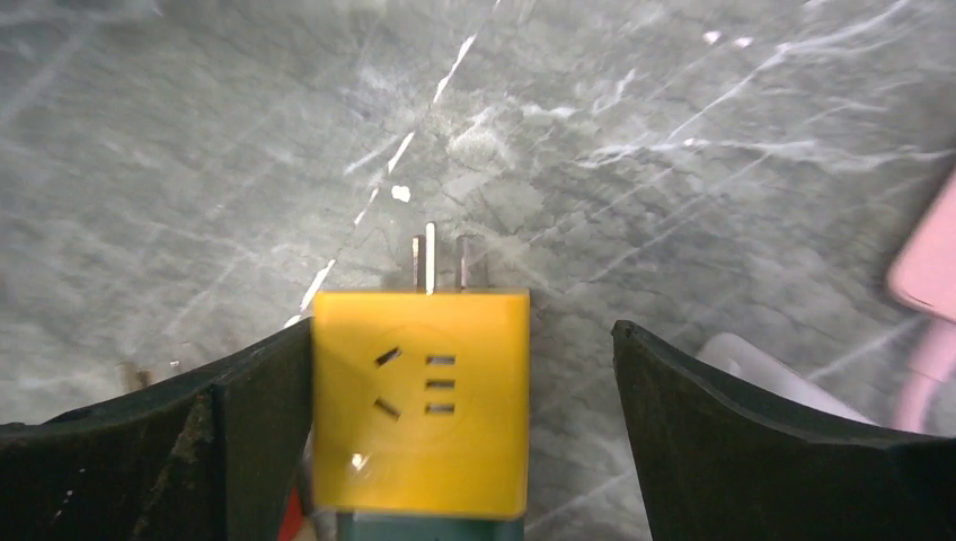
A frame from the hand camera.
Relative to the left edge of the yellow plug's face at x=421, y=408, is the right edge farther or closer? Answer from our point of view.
Closer
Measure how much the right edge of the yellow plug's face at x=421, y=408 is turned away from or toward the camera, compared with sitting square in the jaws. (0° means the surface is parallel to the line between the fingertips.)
4 degrees toward the camera
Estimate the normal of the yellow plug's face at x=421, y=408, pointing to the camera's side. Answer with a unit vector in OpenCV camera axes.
[-0.09, 0.01, -1.00]
